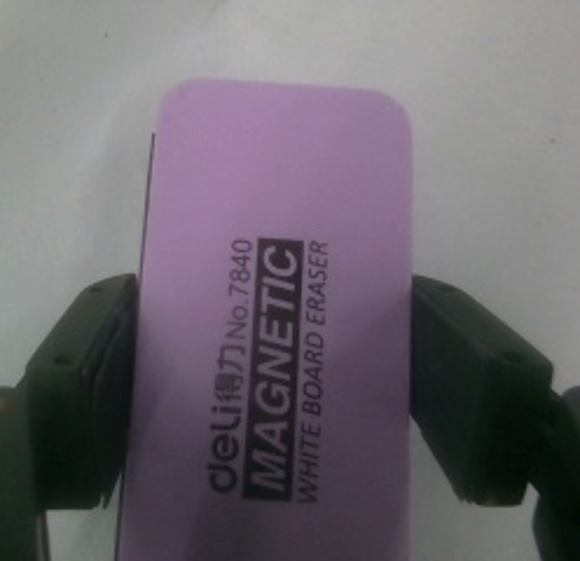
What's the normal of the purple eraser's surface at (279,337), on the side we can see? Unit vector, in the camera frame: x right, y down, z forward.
x=0.17, y=-0.13, z=-0.98
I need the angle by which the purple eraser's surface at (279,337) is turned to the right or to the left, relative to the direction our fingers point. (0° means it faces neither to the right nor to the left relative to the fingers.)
to the right by 2 deg
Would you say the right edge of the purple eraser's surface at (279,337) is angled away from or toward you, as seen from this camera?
away from me
